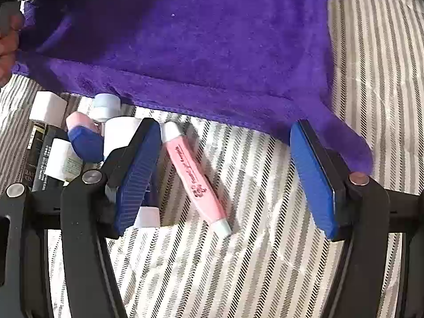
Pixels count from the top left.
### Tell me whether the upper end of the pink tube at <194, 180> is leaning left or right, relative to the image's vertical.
Left

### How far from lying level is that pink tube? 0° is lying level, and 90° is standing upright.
2 deg

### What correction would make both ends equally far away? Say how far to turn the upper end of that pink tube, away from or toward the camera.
Turn it 13 deg toward the camera

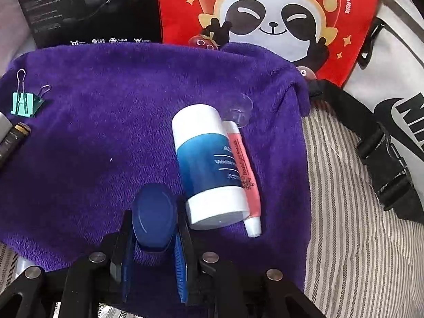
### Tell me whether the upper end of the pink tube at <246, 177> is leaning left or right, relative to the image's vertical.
Left

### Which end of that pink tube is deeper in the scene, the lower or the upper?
Upper

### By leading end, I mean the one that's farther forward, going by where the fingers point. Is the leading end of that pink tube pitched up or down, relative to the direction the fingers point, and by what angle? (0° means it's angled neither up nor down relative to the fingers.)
45 deg up

